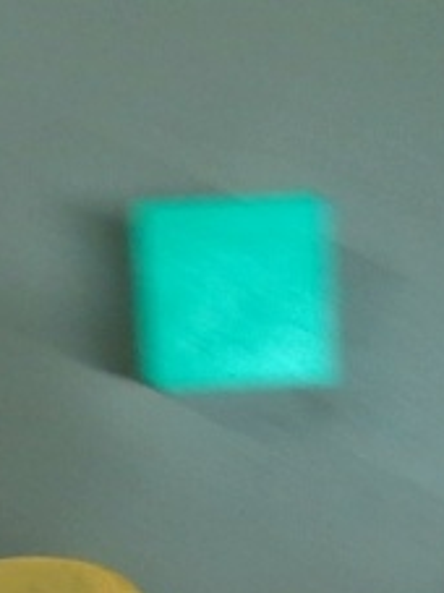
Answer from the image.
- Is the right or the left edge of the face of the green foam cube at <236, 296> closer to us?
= the left edge
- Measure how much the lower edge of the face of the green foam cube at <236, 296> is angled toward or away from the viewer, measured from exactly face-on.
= toward the viewer by 1 degree
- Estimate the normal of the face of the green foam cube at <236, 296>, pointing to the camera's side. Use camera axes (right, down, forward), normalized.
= x=0.15, y=-0.02, z=-0.99
